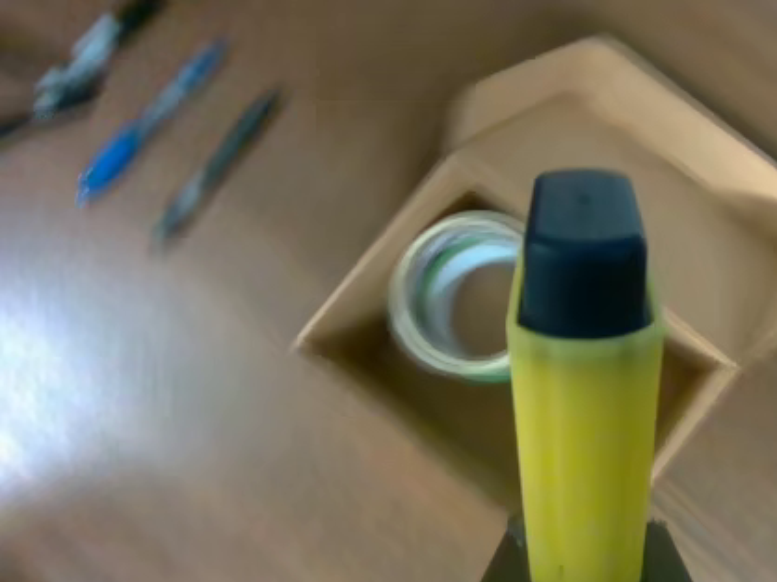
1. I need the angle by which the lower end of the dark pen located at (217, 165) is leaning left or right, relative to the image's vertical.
Left by 39 degrees
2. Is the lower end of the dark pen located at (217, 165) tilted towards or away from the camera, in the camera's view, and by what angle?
Away by 3 degrees
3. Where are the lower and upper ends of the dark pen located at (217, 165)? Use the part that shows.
(154, 244) and (278, 90)
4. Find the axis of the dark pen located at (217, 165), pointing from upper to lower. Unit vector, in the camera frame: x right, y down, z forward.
[-0.59, 0.81, 0.06]
